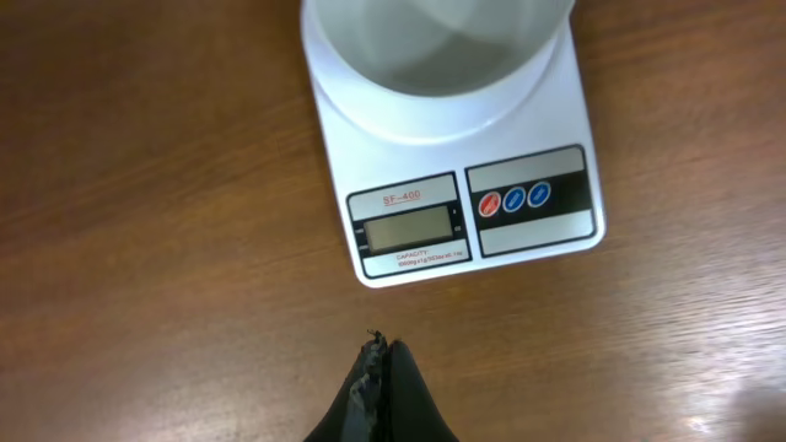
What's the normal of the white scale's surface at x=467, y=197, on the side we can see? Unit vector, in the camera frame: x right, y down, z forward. (-0.12, 0.14, -0.98)
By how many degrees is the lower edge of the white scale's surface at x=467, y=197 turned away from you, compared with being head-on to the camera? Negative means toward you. 5
